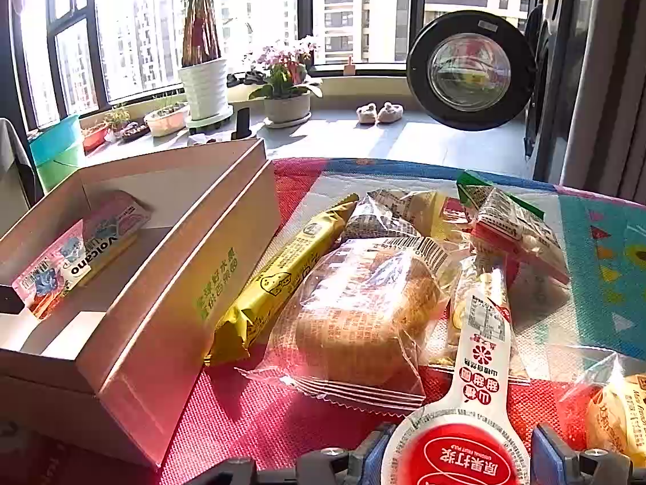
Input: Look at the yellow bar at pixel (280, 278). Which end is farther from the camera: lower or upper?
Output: the upper end
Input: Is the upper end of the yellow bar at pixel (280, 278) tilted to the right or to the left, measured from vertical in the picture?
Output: to the right
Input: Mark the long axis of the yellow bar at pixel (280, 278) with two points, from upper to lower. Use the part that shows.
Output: (356, 193) and (211, 368)
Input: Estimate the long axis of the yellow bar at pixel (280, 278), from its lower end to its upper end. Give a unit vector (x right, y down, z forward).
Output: x=0.49, y=-0.56, z=0.67
